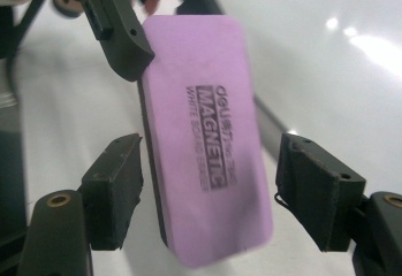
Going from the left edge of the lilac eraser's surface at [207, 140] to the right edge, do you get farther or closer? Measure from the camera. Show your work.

Normal (right, down, forward): x=0.34, y=-0.09, z=-0.94
Result: farther

